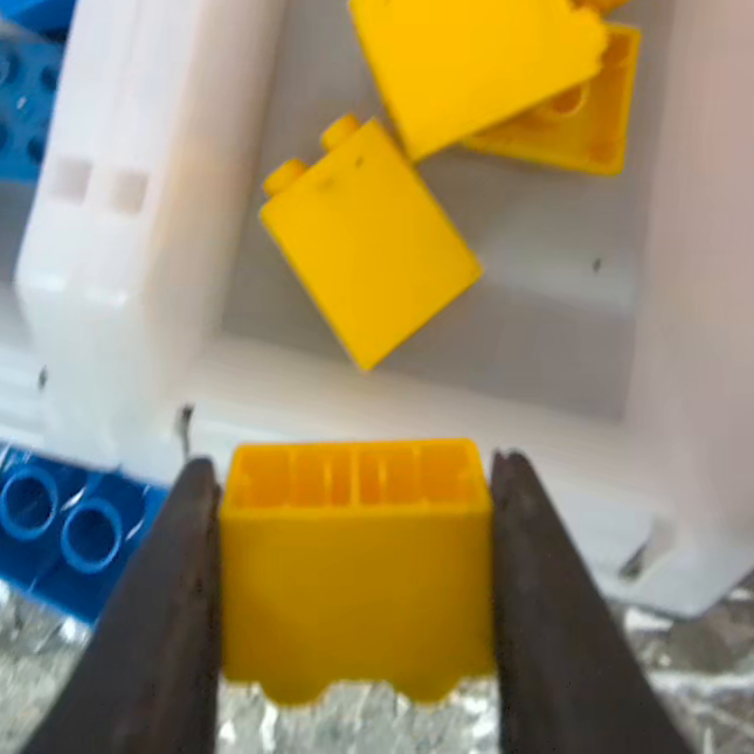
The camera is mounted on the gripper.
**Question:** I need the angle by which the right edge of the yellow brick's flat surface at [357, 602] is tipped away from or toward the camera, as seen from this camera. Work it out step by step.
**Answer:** Normal (right, down, forward): (-0.01, 0.46, -0.89)
Result: 2 degrees toward

